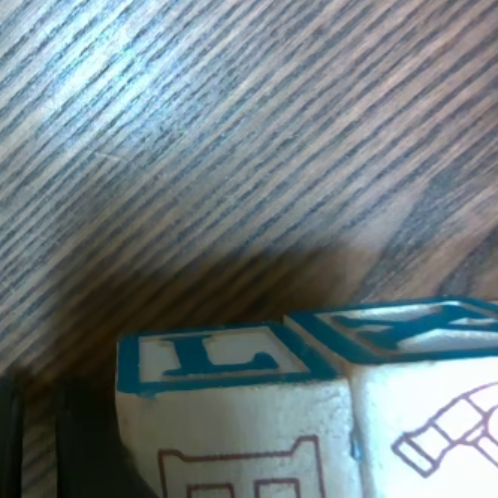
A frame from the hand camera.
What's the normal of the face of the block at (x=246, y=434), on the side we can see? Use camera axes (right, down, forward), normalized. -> [0.26, 0.08, -0.96]
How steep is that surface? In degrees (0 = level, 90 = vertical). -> 3°.
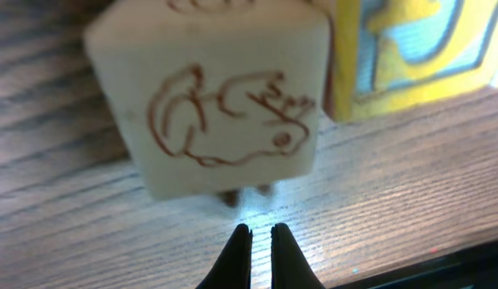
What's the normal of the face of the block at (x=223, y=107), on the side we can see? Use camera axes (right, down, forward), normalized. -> [0.12, 0.60, -0.79]
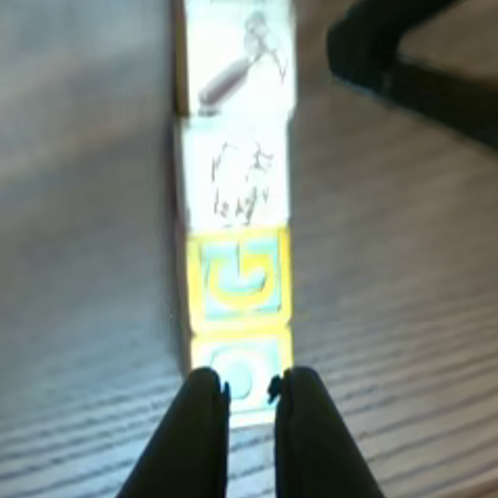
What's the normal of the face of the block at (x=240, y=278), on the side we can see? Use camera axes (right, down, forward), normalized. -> [0.20, 0.24, -0.95]
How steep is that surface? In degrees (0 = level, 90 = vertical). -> 0°.
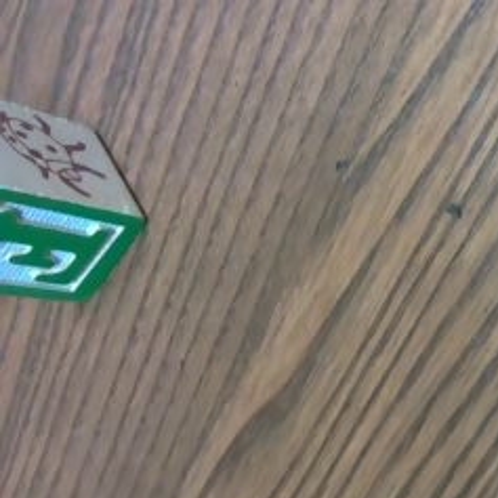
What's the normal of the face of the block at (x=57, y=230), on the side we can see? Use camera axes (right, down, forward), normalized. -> [0.36, 0.70, -0.61]
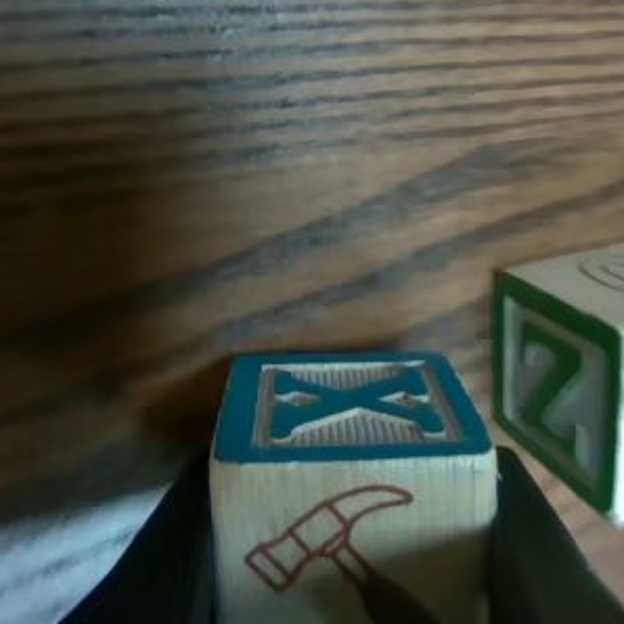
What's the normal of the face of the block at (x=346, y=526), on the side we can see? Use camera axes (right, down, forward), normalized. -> [0.03, 0.29, -0.96]
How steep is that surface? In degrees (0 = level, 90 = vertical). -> 18°.
